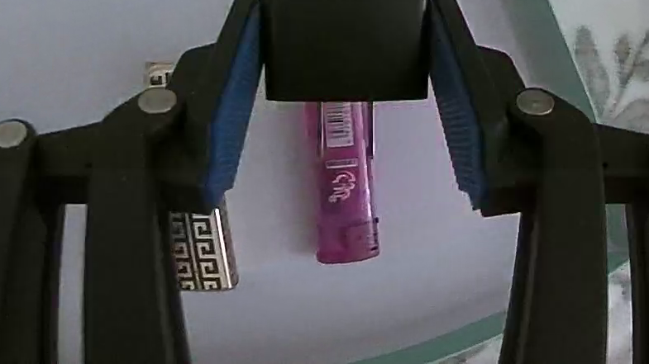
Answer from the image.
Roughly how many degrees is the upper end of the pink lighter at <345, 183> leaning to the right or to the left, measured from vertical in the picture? 1° left
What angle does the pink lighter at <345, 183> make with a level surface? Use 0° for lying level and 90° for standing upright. 3°
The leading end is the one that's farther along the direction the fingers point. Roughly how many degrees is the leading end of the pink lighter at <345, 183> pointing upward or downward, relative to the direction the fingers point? 53° up
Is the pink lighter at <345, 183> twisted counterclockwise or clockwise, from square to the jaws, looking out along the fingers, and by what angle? 1° CCW
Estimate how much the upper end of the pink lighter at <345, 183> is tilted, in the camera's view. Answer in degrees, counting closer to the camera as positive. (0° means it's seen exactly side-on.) 14
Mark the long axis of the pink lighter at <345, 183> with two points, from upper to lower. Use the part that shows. <344, 102> and <347, 264>
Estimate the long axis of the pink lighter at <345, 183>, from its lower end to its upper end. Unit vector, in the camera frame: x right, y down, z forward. x=-0.01, y=-0.97, z=-0.22
